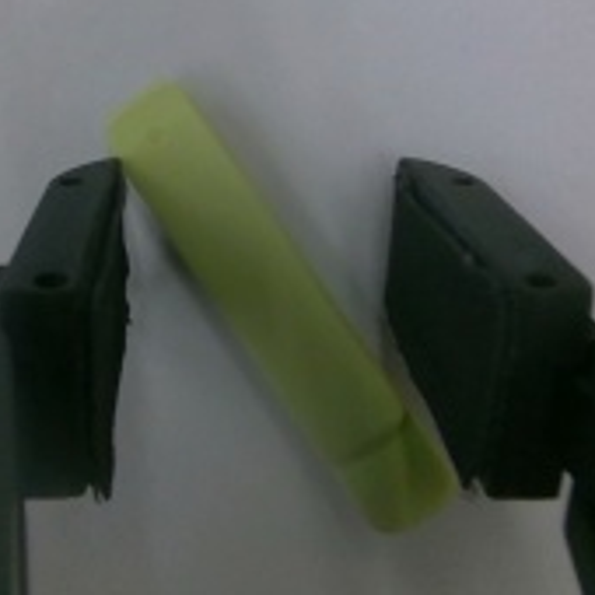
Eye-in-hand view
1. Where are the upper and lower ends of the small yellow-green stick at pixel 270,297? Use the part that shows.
134,100 and 423,518
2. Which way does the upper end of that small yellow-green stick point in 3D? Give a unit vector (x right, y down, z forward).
x=-0.57, y=-0.82, z=-0.07
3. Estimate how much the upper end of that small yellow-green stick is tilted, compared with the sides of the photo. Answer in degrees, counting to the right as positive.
-35
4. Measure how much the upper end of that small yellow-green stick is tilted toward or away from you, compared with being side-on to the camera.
3° toward me
